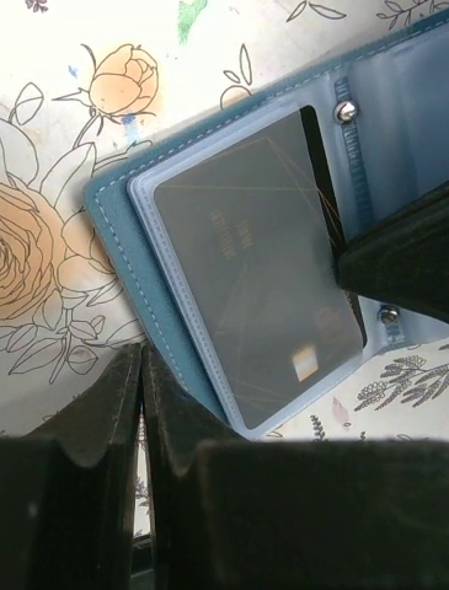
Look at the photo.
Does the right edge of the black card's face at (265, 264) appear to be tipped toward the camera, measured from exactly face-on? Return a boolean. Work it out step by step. Normal (right, down, forward): x=0.50, y=0.29, z=-0.82
Result: false
